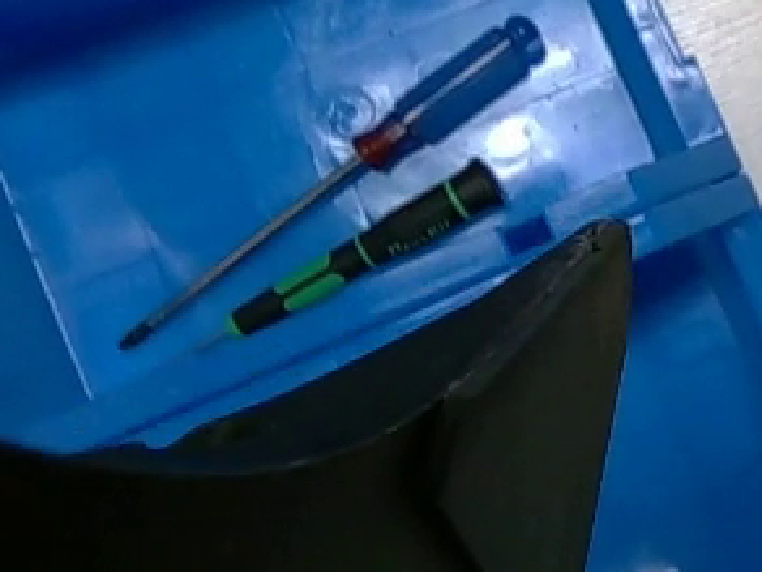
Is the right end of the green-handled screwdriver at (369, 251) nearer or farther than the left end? nearer
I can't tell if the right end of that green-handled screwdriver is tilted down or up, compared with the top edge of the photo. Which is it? up
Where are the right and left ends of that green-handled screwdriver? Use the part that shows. (496, 179) and (229, 332)
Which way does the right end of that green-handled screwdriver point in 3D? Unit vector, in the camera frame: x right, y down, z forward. [0.84, -0.50, -0.23]
